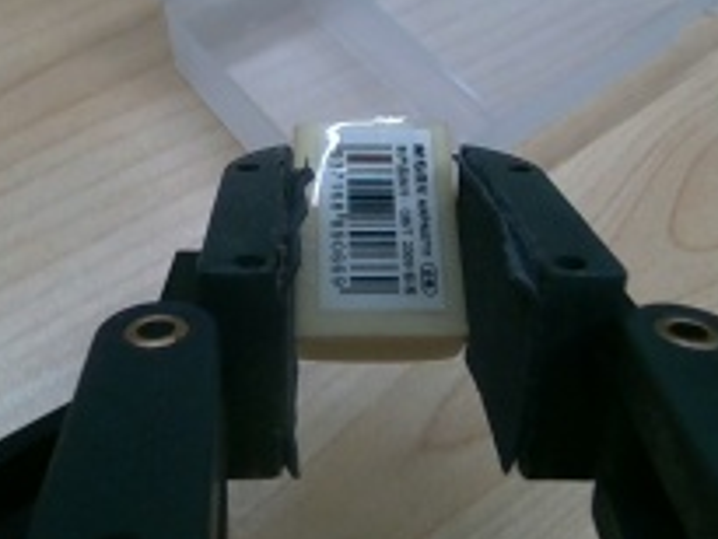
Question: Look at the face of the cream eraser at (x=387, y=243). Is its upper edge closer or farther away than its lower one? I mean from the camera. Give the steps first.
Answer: Normal (right, down, forward): [0.10, -0.42, -0.90]
Result: farther away

